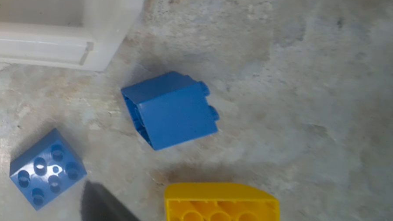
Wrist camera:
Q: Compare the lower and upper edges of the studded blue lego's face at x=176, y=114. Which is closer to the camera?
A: upper
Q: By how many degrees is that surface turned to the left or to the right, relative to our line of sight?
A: 24° right
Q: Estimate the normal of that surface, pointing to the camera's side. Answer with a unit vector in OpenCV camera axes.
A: x=0.43, y=0.29, z=-0.85
